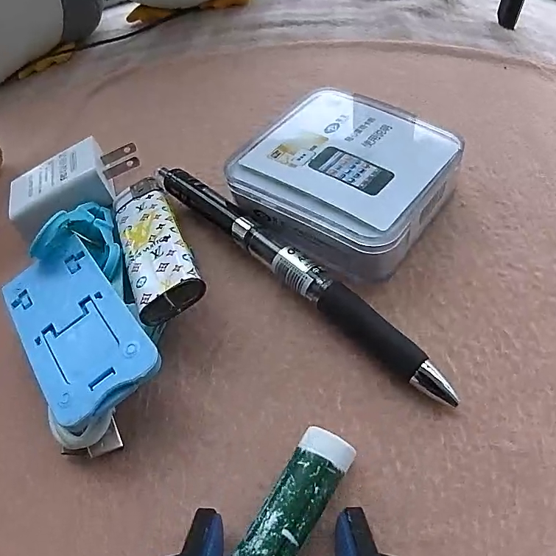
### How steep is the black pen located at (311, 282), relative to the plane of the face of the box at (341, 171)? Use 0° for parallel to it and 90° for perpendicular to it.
4 deg.

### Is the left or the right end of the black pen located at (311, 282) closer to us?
Right.

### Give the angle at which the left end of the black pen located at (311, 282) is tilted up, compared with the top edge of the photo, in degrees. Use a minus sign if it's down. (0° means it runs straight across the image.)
39

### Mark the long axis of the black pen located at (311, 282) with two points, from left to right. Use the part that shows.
(159, 168) and (455, 407)

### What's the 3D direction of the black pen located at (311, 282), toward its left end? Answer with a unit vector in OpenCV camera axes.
(-0.70, -0.58, 0.43)

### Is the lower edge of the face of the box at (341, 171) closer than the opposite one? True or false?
True.

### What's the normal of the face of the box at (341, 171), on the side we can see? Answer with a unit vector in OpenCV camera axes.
(-0.15, -0.54, -0.82)

